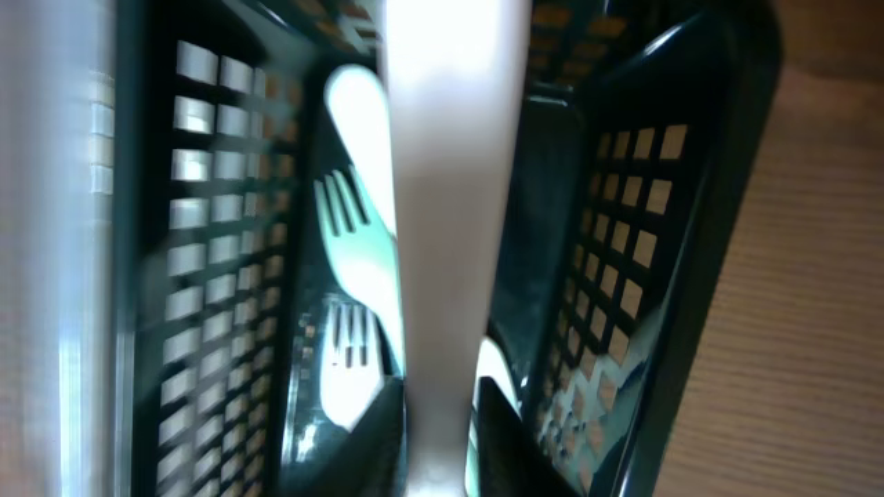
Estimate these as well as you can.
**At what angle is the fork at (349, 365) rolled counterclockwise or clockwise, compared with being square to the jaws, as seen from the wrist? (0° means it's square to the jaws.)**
4° clockwise

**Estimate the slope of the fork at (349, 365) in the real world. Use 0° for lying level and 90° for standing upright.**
8°

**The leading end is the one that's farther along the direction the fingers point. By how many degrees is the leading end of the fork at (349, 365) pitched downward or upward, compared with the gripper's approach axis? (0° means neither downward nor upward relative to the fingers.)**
68° upward

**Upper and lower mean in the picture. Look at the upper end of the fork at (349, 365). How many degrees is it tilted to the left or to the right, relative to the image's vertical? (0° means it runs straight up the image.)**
3° to the right

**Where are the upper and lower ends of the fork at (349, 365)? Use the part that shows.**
(352, 303) and (346, 431)

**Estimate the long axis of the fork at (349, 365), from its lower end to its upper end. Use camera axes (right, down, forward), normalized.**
[0.06, -1.00, -0.05]

